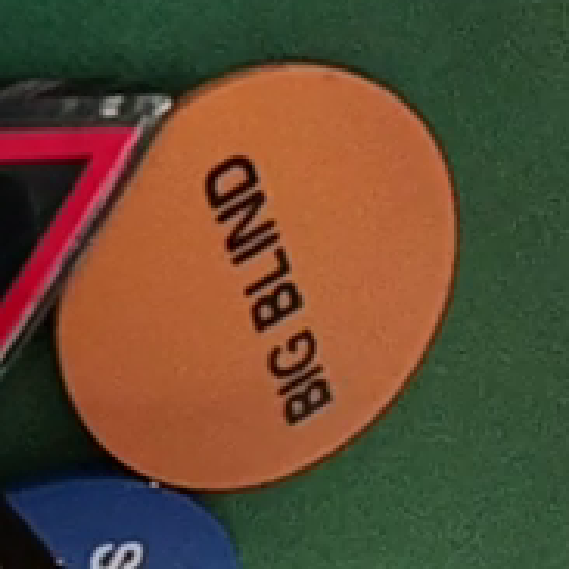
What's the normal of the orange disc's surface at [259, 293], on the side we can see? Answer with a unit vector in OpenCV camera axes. (0.48, 0.37, -0.80)
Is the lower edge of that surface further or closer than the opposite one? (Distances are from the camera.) further
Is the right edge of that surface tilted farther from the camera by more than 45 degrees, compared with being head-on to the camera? nope
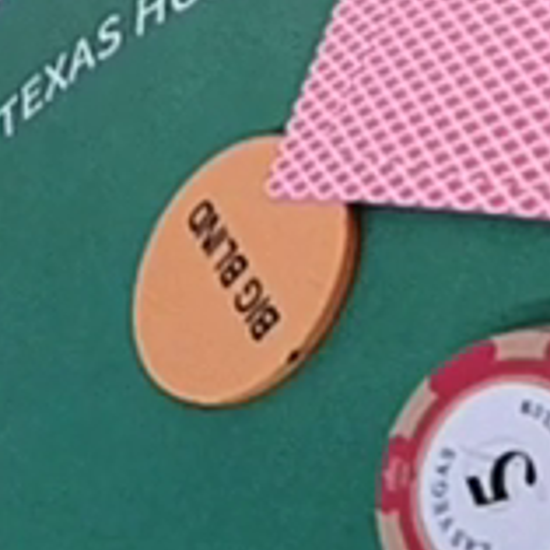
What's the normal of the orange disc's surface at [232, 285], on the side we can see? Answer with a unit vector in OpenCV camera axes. (-0.66, -0.33, -0.67)
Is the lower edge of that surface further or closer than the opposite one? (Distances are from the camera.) closer
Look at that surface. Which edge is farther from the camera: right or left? left
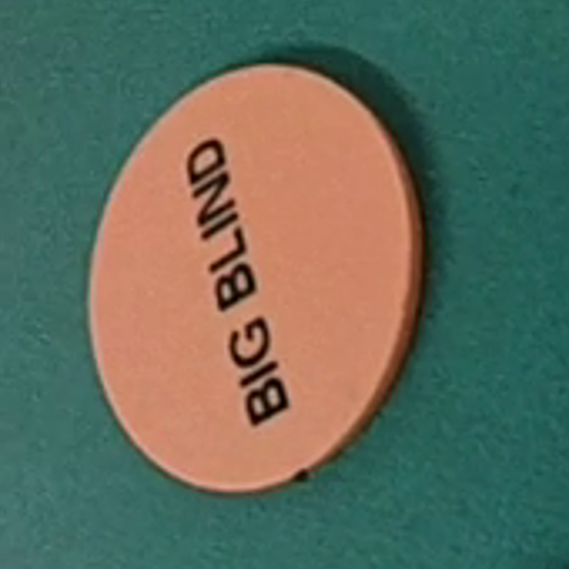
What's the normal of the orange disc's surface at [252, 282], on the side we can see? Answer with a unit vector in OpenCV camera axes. (-0.57, -0.12, -0.81)
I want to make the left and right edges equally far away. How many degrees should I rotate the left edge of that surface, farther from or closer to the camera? turn it closer to the camera by 37 degrees
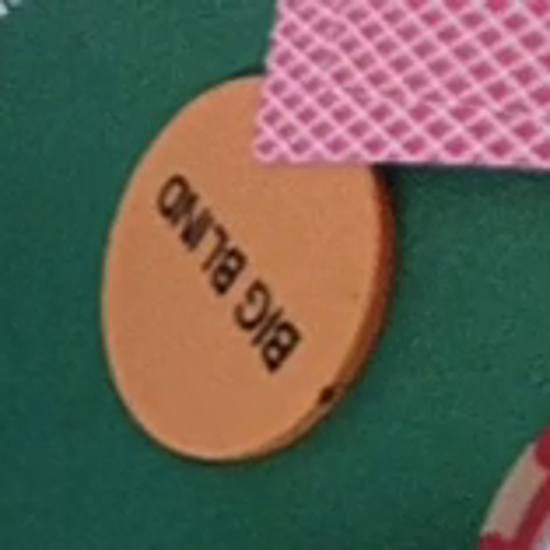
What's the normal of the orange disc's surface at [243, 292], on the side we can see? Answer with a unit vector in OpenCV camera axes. (-0.70, -0.23, -0.68)
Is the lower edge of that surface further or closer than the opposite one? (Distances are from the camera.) closer
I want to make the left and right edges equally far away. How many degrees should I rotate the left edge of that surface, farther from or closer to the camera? turn it closer to the camera by 47 degrees
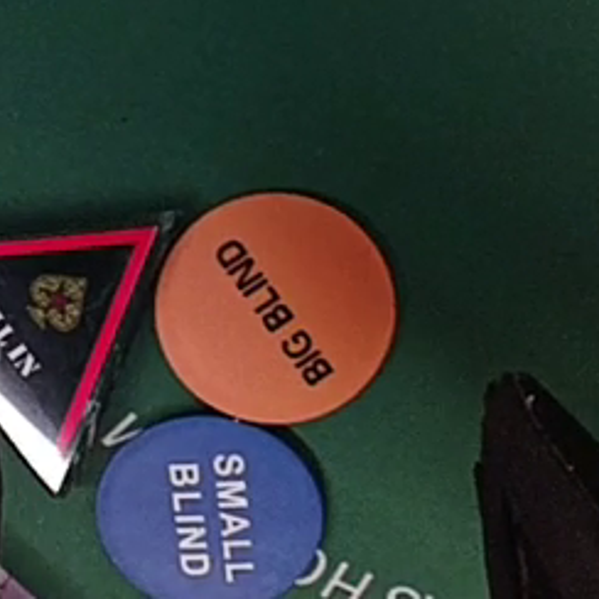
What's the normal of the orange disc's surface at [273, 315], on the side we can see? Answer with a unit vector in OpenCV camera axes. (-0.02, 0.14, -0.99)
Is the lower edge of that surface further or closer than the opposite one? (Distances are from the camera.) further
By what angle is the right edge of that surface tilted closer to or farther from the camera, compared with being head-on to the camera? closer by 3 degrees
